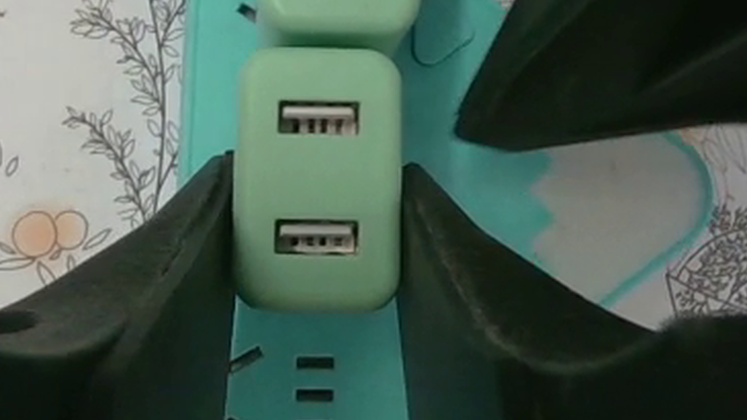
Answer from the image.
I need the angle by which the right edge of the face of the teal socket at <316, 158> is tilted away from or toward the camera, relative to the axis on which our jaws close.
3° away from the camera
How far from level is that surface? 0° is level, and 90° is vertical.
14°
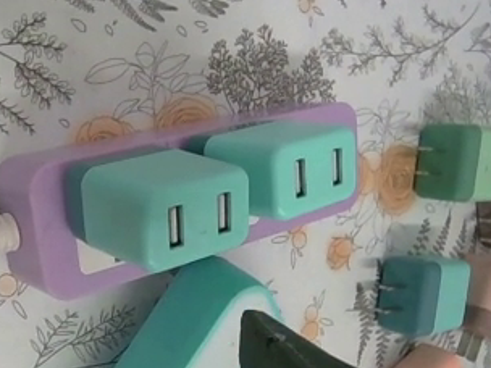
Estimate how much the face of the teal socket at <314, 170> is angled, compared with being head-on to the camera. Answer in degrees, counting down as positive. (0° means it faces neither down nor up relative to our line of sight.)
9
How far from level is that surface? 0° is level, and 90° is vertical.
2°
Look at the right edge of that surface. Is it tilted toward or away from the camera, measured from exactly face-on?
Away from the camera
